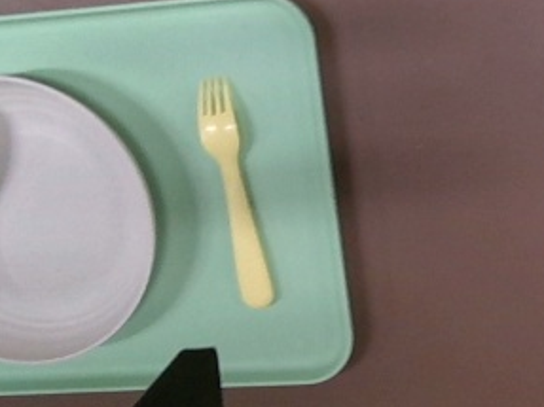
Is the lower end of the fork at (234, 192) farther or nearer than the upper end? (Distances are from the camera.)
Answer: farther
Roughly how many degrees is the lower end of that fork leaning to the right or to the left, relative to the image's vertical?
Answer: right by 13 degrees
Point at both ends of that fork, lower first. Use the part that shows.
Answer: (261, 308) and (209, 78)
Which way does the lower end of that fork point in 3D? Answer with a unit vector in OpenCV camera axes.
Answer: x=0.22, y=0.94, z=0.26
